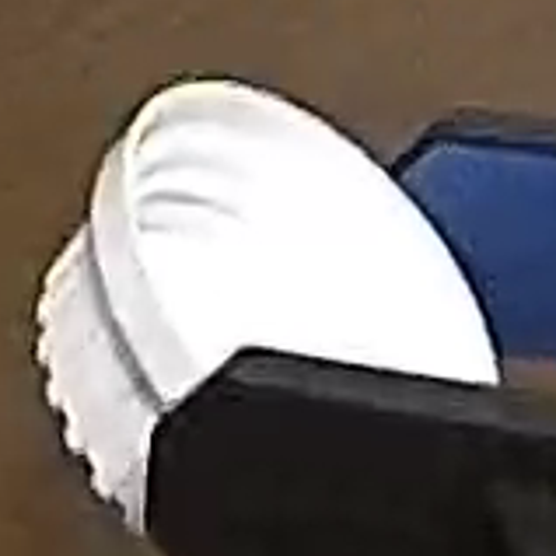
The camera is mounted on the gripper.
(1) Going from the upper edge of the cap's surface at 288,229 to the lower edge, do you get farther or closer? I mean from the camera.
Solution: Closer
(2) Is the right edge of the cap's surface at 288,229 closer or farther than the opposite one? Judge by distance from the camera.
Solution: Farther
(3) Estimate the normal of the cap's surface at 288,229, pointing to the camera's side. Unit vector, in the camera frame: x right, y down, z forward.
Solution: x=0.53, y=-0.58, z=-0.62
